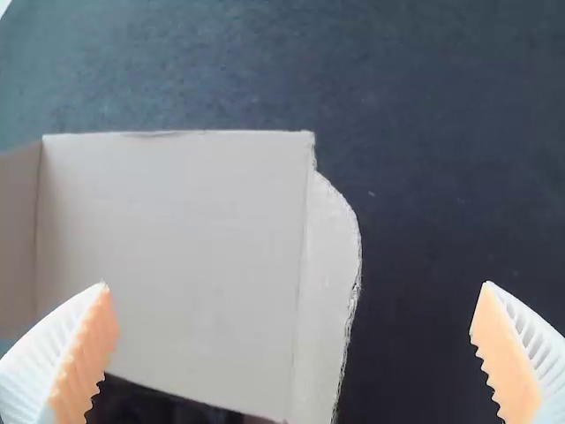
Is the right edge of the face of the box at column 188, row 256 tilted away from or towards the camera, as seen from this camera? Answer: Towards the camera.
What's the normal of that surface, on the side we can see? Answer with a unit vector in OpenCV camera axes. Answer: [-0.28, -0.04, -0.96]
